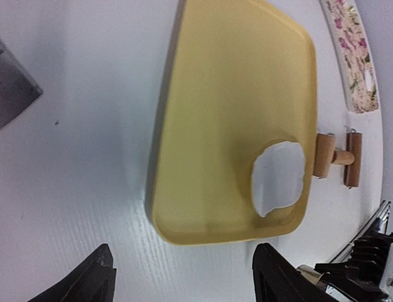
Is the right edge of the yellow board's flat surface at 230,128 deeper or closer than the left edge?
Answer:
deeper
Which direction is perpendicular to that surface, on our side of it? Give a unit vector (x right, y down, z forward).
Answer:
(0.43, 0.03, -0.90)
